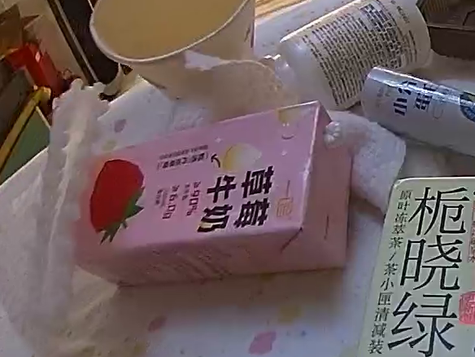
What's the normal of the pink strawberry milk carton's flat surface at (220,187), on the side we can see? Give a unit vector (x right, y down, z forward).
(-0.50, -0.50, -0.70)
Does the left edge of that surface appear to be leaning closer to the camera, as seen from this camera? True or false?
False
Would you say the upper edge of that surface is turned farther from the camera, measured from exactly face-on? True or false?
True
